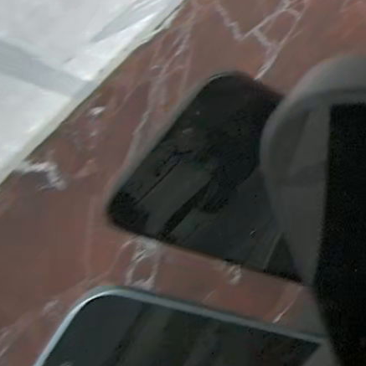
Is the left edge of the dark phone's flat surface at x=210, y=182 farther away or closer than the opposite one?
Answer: Closer.
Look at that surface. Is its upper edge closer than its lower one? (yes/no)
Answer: Yes.
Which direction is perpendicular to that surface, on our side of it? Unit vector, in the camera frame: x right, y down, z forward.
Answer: [0.15, 0.46, -0.88]
